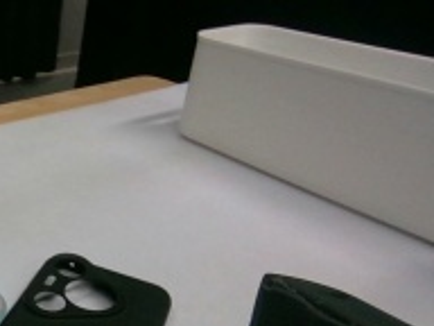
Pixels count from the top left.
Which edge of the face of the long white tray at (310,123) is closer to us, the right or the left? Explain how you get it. Normal (right, down, forward): [-0.58, 0.23, -0.78]
Result: The right edge.
